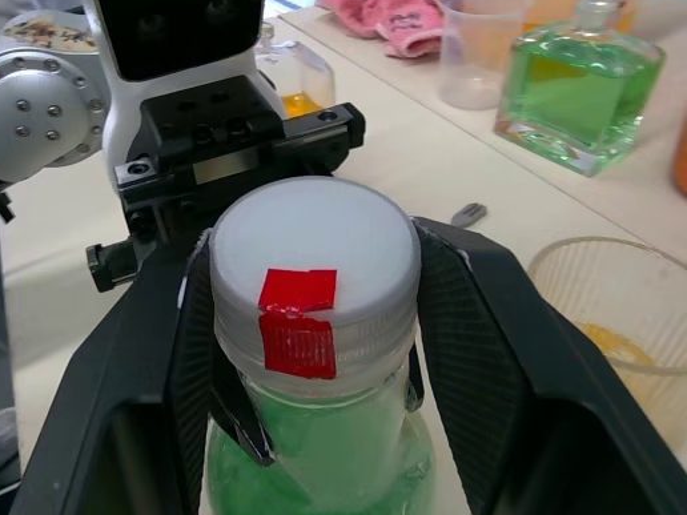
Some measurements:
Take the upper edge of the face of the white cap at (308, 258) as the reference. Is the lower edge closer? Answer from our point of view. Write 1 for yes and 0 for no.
1
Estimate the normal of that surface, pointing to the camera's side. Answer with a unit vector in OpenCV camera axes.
[0.02, -0.71, -0.70]
